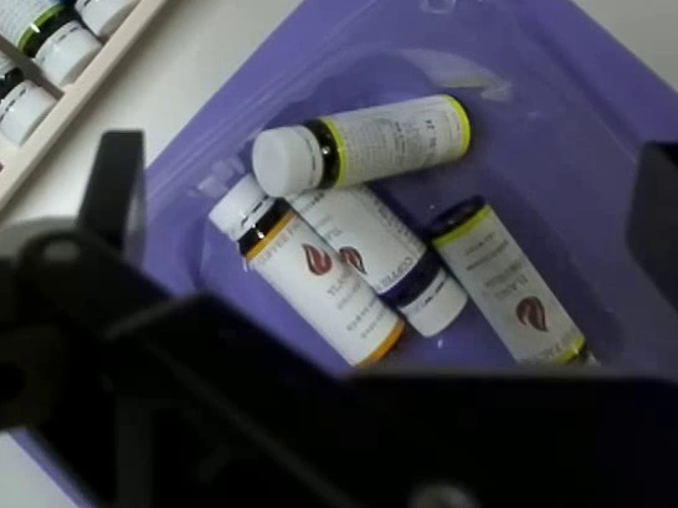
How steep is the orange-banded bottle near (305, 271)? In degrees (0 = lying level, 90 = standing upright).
2 degrees.
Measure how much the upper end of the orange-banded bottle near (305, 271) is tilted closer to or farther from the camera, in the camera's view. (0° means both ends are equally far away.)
4 degrees closer to the camera.
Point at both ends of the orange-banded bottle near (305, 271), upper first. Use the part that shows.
(227, 192) and (386, 354)
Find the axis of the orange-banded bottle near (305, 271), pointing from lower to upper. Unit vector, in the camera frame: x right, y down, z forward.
[-0.71, -0.70, -0.09]
